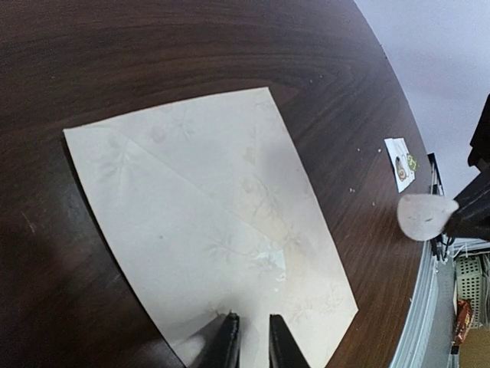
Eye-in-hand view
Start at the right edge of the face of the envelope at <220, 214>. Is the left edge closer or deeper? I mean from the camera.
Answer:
closer
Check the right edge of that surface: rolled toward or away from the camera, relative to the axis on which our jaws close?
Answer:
away
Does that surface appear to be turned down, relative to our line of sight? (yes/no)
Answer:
no
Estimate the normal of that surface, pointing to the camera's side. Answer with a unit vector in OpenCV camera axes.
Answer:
x=0.63, y=-0.24, z=-0.74
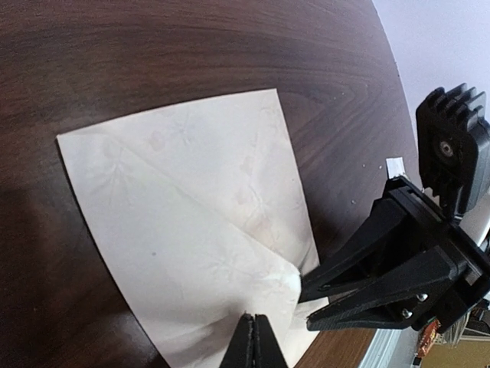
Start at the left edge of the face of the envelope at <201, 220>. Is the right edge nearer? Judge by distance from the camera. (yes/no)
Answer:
no
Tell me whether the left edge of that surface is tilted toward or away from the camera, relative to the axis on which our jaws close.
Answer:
toward
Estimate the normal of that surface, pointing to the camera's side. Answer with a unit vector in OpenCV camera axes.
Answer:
x=0.69, y=-0.07, z=-0.72
